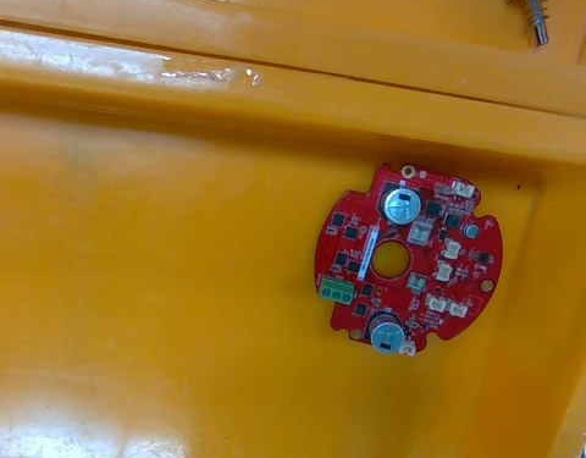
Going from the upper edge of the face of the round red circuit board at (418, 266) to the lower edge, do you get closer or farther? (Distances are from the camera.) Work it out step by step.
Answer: Normal (right, down, forward): [-0.05, 0.14, -0.99]
Result: farther
